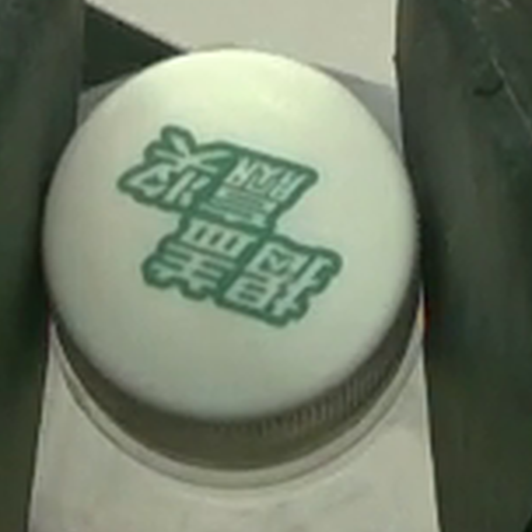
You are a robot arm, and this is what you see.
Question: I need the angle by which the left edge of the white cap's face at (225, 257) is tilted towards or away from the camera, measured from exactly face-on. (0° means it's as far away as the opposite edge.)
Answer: 4 deg away from the camera

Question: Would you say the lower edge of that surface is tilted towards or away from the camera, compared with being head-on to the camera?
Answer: Towards the camera

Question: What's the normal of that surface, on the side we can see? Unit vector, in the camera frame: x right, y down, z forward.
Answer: x=-0.04, y=-0.27, z=-0.96

